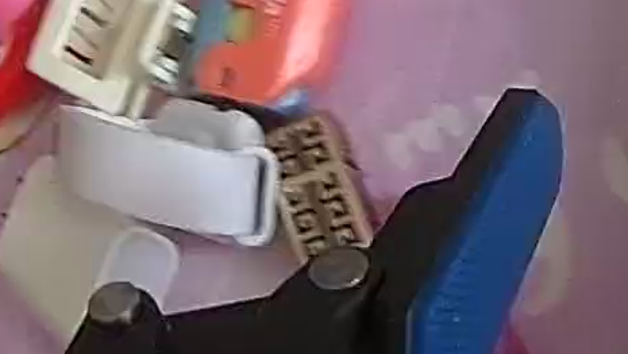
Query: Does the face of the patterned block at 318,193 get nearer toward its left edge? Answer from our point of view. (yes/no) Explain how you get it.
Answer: Normal (right, down, forward): (-0.41, -0.27, -0.87)
Result: No.
